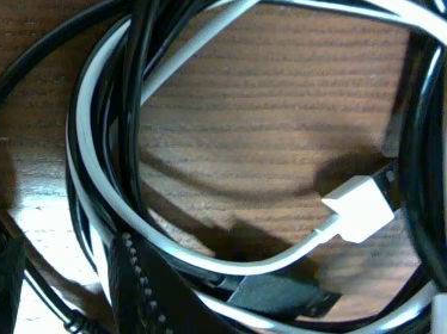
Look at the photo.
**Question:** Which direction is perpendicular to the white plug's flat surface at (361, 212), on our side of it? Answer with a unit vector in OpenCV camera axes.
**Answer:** (0.40, 0.38, -0.83)

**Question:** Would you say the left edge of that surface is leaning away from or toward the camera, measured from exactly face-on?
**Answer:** Toward the camera.

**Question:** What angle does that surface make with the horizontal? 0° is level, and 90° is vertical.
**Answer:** 2 degrees.

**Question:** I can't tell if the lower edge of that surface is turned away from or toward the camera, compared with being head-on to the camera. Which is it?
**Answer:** Away from the camera.

